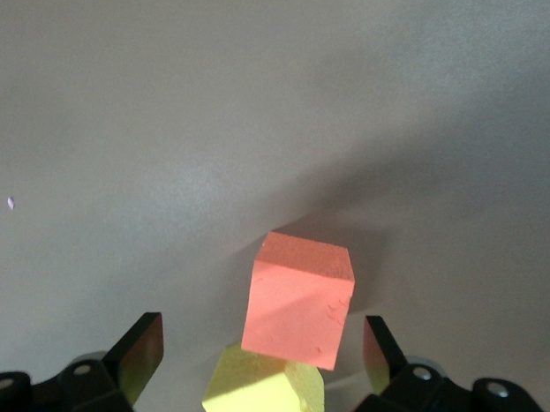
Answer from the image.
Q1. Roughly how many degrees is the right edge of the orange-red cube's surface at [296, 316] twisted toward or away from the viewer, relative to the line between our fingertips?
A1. 5° toward the viewer

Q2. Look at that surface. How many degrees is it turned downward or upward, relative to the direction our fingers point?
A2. 8° downward

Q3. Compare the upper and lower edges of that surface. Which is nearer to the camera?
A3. the upper edge

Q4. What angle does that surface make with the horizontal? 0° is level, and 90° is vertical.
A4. 1°

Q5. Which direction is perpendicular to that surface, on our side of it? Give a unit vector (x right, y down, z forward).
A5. [-0.12, 0.23, -0.97]

